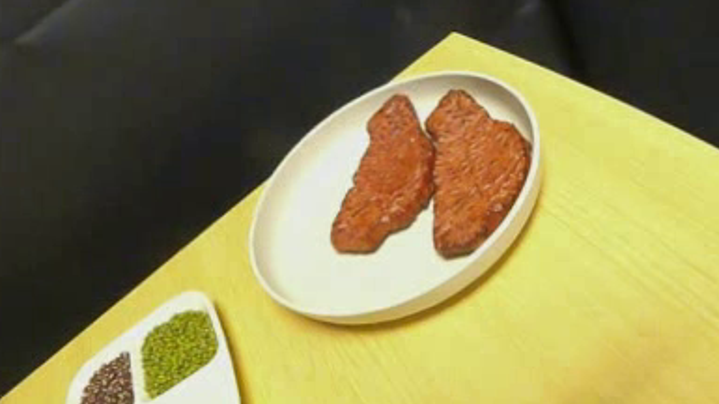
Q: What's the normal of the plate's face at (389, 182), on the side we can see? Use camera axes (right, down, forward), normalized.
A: (-0.59, -0.54, -0.60)
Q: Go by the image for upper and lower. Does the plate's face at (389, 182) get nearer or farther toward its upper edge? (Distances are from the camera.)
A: Farther
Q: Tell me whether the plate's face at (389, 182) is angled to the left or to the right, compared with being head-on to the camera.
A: To the left
